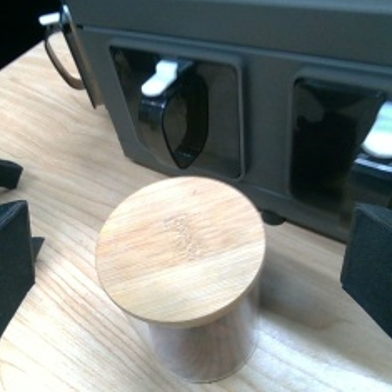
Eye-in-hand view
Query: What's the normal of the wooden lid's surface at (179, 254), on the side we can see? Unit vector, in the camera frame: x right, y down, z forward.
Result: [-0.15, -0.64, -0.76]
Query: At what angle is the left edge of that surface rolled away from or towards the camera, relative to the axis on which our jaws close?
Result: away by 14°
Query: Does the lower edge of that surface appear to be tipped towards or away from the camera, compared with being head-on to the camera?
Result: towards
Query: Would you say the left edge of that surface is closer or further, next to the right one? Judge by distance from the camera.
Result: further
